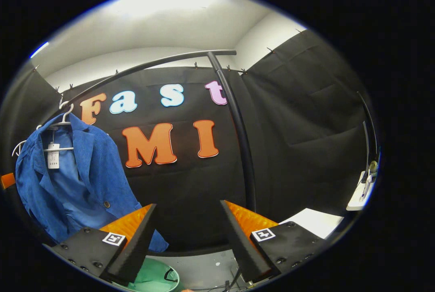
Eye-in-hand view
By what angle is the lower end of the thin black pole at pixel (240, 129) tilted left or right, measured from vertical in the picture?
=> 15° right
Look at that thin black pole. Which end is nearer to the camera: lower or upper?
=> the lower end
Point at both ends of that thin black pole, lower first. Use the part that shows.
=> (252, 212) and (208, 51)
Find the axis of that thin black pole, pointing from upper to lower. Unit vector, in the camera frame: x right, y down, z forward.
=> [0.18, 0.98, -0.08]
